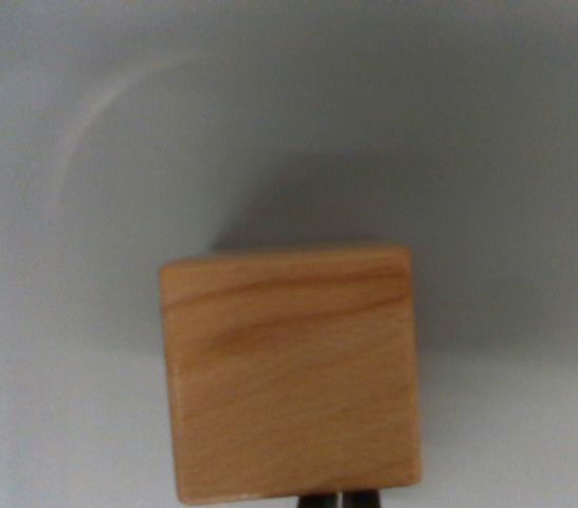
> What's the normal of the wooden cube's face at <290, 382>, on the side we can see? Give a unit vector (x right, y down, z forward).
[-0.08, 0.08, -0.99]
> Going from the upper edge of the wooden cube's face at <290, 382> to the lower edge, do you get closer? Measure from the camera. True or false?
False
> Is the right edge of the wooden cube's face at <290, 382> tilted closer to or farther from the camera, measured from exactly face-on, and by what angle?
4 degrees closer
